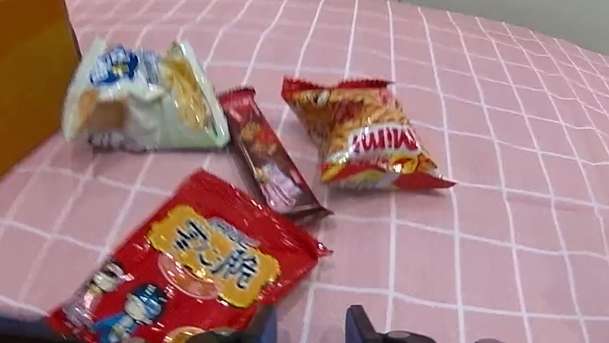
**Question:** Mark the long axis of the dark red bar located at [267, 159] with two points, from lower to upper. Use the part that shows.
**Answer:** [308, 227] and [225, 90]

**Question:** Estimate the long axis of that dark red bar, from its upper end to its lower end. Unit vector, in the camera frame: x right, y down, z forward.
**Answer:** x=0.44, y=0.66, z=-0.61

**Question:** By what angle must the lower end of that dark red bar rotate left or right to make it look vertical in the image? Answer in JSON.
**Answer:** {"turn": "left", "degrees": 31}

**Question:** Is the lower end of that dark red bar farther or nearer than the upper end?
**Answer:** Nearer.

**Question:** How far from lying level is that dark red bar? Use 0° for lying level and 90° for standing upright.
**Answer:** 0 deg.

